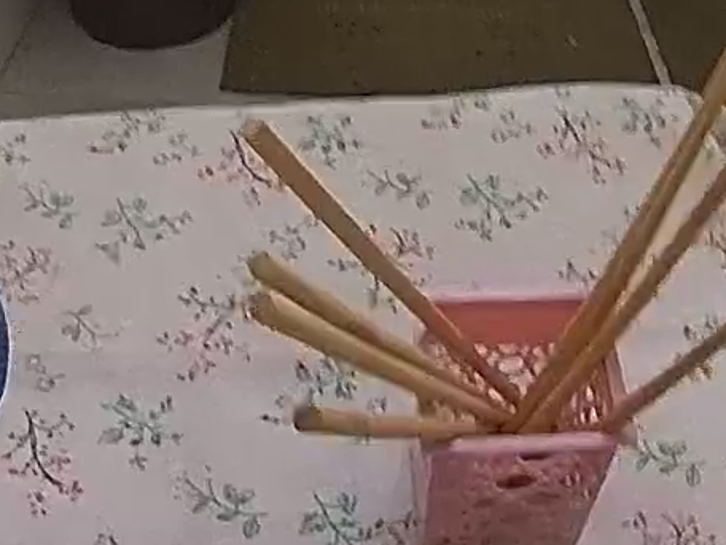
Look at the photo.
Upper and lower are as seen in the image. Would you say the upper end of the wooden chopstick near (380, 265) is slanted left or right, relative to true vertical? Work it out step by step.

Ends: upper (249, 123); lower (515, 403)
Axis, lower to upper (right, down, forward): [-0.48, -0.49, -0.73]
Up: [0.04, -0.66, -0.75]
Result: Left.

